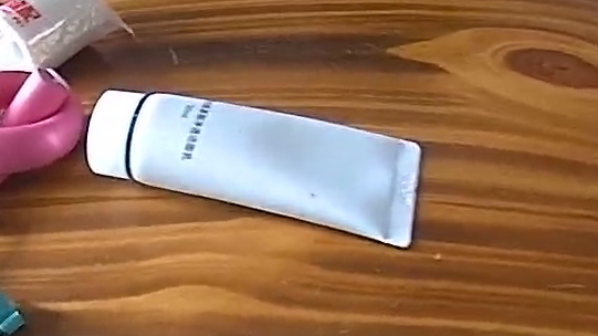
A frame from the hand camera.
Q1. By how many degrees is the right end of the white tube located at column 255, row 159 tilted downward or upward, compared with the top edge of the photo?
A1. 13 deg downward

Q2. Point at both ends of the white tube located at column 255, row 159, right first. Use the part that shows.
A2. column 421, row 202 and column 88, row 127

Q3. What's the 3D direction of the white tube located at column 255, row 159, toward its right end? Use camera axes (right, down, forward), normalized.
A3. [0.97, 0.24, 0.04]

